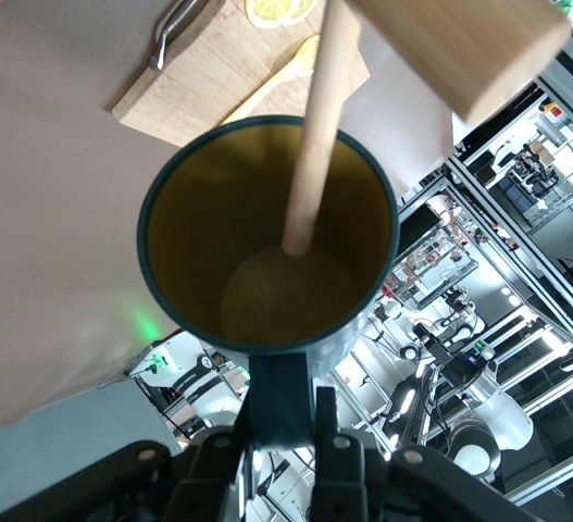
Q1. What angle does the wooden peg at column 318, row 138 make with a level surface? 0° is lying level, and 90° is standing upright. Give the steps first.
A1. Ends: lower column 293, row 256; upper column 347, row 1
Axis, upper to lower (right, down, forward): x=-0.10, y=0.53, z=0.84
Up: x=0.60, y=0.77, z=-0.23
Result: 9°

